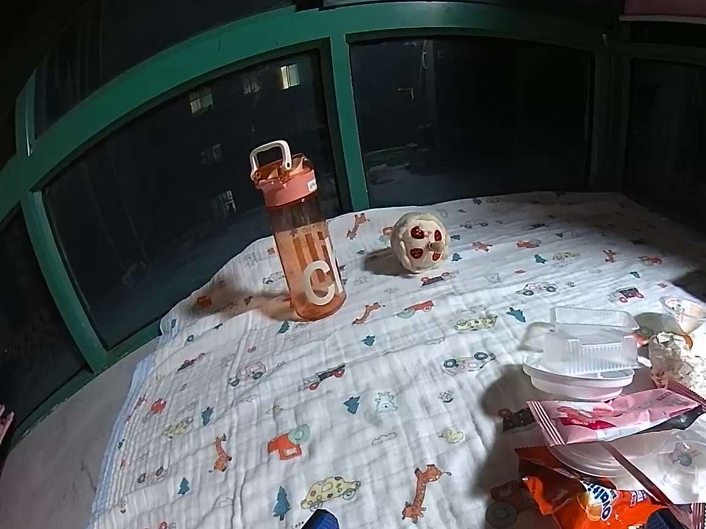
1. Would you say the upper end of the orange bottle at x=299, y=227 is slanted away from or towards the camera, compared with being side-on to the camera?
towards
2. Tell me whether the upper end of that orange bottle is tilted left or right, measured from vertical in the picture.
left
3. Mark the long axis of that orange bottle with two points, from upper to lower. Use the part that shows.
x=277, y=139 and x=327, y=315
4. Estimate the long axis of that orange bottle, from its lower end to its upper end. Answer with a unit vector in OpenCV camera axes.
x=-0.26, y=-0.90, z=-0.35
